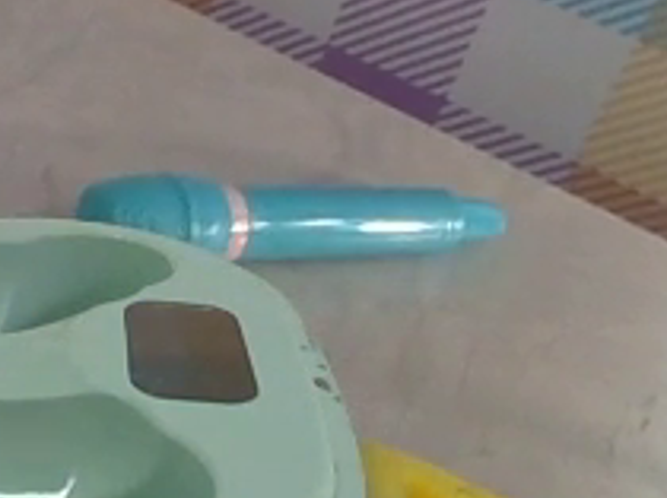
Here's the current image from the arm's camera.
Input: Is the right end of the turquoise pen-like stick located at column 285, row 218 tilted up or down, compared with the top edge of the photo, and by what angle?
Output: Down by 4°
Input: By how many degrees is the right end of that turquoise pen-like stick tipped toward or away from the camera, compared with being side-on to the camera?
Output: Away from the camera by 42°
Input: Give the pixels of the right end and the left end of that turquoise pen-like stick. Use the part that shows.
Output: column 506, row 232 and column 78, row 205
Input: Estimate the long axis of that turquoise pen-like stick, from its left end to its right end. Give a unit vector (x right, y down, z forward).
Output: (0.73, 0.03, 0.68)
